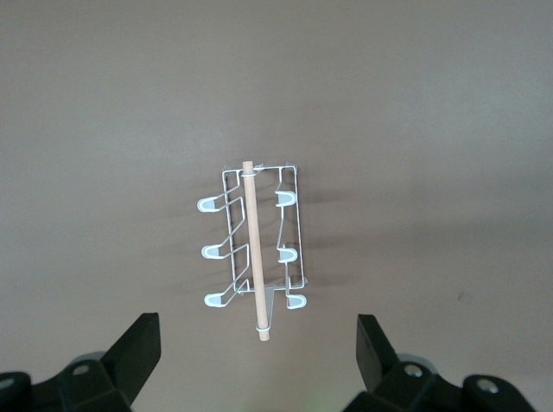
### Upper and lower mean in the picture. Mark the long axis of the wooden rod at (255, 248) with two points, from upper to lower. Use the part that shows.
(247, 161) and (264, 340)

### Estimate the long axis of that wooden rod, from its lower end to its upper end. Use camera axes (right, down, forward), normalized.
[-0.08, -0.99, -0.14]

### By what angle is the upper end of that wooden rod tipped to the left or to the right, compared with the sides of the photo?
Left by 6°

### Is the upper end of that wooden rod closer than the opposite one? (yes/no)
Yes

